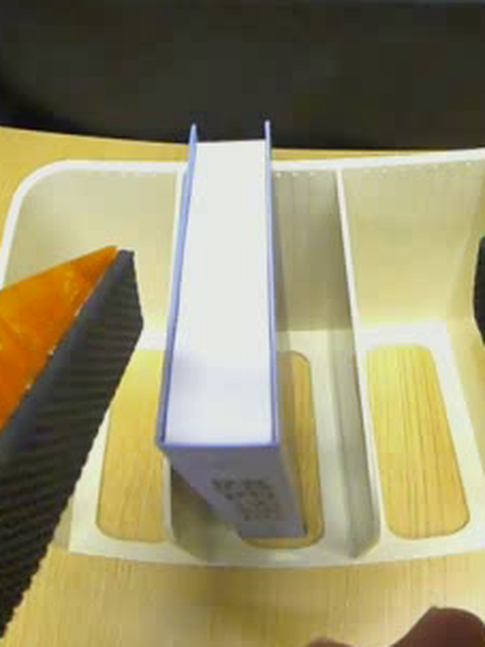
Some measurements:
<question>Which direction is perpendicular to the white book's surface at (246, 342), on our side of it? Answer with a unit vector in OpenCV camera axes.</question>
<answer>(-0.13, -0.55, -0.83)</answer>
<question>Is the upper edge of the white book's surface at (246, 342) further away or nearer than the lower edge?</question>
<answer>Further away.</answer>
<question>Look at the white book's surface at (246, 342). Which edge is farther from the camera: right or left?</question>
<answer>Left.</answer>
